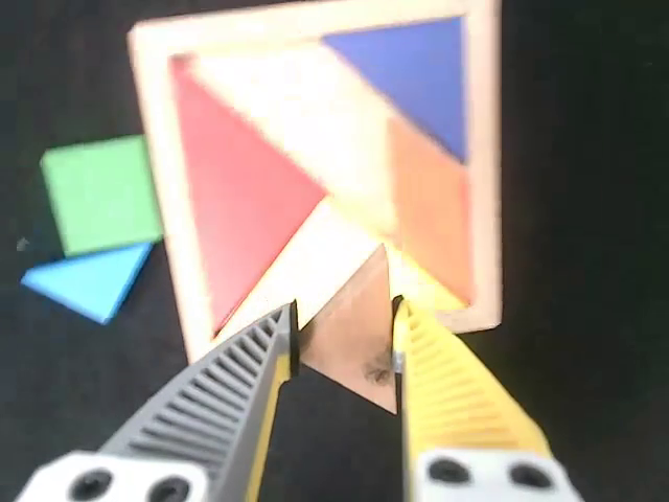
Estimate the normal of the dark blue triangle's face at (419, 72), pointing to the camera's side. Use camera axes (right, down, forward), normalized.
[0.01, 0.26, -0.97]
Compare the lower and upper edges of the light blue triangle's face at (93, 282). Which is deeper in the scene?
lower
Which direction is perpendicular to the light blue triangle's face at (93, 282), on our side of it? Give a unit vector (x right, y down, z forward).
[0.07, 0.22, -0.97]
